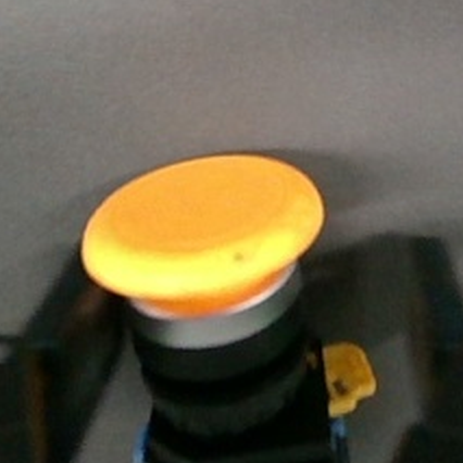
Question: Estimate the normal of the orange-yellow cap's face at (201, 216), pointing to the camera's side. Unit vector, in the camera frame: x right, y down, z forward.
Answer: x=-0.15, y=-0.78, z=-0.61

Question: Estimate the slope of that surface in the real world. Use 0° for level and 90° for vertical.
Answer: 78 degrees

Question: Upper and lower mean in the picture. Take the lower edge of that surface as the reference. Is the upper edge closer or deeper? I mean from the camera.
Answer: Deeper

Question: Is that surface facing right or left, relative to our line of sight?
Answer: Left

